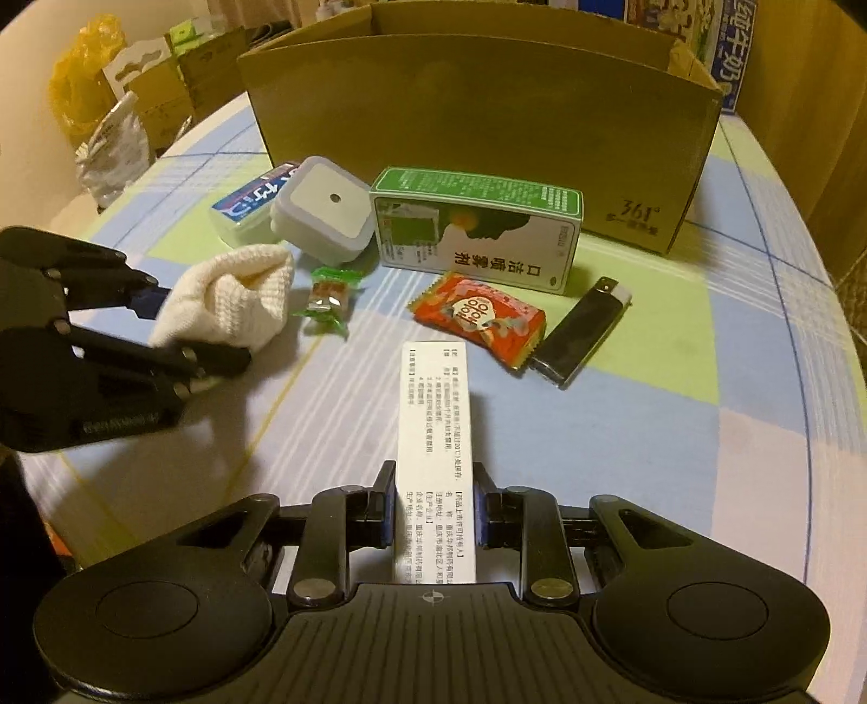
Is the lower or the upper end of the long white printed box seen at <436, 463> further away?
The upper end
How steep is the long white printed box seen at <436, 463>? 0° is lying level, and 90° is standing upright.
0 deg
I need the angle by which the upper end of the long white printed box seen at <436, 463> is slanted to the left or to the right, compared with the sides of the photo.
2 deg to the right
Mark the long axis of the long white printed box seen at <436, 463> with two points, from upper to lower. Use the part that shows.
<439, 341> and <432, 584>
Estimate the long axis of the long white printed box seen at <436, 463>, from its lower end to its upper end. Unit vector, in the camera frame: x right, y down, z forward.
(0.03, -0.82, 0.57)
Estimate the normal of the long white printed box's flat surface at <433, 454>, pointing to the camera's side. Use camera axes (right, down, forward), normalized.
(-0.06, -0.57, -0.82)
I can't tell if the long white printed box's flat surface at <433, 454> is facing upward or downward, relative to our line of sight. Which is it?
Upward
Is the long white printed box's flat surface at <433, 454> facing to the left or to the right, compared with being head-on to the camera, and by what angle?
3 deg to the left
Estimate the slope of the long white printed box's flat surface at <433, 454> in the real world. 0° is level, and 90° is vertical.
0 deg
